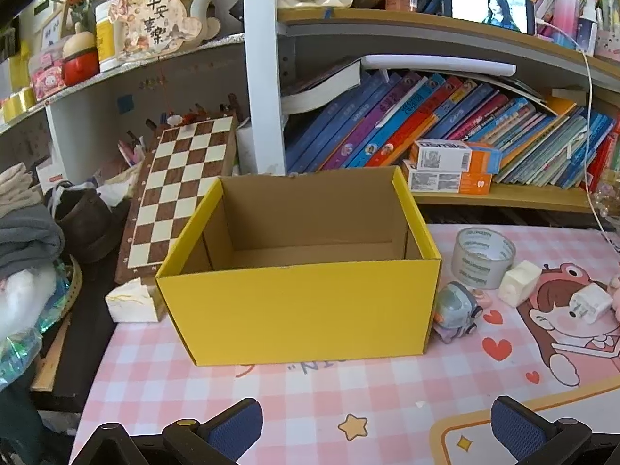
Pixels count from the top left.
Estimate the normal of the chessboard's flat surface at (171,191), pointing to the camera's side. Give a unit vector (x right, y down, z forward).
(-0.08, -0.50, -0.86)
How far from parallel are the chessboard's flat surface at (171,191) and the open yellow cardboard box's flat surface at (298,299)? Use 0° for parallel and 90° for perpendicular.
61°
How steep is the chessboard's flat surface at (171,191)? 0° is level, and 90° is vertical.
29°
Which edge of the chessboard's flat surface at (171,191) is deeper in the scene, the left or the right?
the left edge
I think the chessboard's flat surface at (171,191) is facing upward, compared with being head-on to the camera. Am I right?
yep
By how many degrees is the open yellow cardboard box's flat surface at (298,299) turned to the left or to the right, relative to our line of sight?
4° to the left
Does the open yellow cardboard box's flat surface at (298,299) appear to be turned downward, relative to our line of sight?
yep
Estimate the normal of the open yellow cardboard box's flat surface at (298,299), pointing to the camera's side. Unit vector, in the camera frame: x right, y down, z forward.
(-0.04, 0.51, -0.86)
